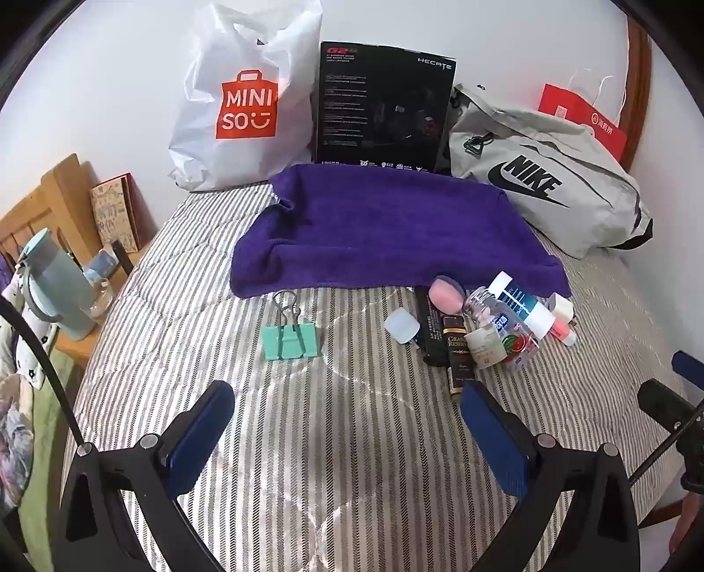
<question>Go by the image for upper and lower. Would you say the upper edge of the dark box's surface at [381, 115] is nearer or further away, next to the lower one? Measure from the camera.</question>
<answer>Nearer.</answer>
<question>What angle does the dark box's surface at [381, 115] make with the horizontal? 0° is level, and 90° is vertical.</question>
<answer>89°.</answer>
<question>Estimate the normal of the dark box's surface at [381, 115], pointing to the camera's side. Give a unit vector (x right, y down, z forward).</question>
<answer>(0.03, 0.72, -0.69)</answer>
